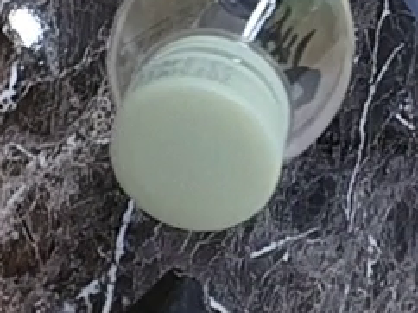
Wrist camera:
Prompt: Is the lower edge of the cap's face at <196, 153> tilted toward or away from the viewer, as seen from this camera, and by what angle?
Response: away by 31 degrees

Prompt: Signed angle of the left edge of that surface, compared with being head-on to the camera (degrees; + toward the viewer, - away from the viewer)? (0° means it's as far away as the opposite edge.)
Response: -7

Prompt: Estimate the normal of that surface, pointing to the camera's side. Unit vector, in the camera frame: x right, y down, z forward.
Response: (-0.08, 0.51, -0.86)

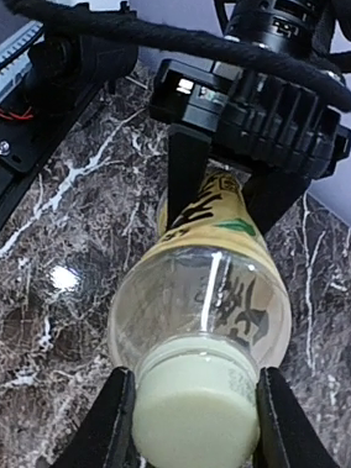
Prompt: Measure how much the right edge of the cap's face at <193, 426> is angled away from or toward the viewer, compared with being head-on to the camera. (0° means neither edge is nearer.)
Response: toward by 5 degrees

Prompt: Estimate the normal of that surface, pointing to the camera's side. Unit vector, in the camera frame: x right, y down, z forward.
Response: (-0.11, 0.11, -0.99)

